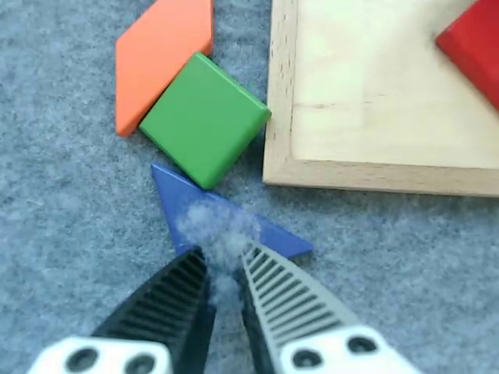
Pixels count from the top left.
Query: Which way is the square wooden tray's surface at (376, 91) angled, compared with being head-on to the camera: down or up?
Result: Up.
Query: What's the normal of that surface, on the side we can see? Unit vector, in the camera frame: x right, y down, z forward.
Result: [-0.02, -0.09, -1.00]
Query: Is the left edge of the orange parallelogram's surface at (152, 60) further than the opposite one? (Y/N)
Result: Y
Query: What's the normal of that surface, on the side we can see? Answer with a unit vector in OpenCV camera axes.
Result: [-0.10, -0.07, -0.99]
